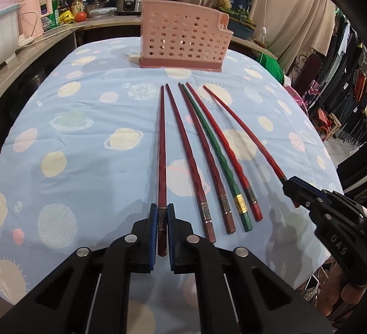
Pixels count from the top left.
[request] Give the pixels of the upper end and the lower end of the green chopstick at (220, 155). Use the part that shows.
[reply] (181, 83) and (249, 231)
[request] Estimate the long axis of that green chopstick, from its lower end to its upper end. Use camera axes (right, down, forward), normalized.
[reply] (-0.28, -0.86, 0.43)
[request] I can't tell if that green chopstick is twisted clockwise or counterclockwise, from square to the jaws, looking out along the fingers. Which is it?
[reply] Counterclockwise.
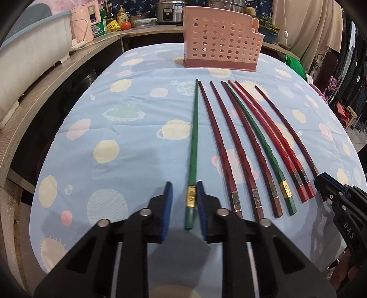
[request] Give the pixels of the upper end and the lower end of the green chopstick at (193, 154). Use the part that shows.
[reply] (197, 79) and (188, 230)
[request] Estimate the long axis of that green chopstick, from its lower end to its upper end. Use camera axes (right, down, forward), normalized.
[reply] (0.09, -0.82, 0.56)
